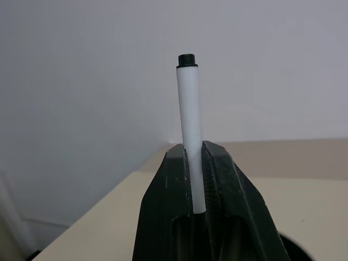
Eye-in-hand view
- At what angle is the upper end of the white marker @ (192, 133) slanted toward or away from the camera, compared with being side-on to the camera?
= toward by 5°
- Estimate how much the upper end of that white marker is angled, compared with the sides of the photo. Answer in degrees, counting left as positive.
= 5
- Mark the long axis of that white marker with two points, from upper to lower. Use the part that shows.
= (184, 54) and (199, 213)
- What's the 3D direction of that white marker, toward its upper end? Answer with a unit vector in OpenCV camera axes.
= (-0.10, -0.99, -0.05)
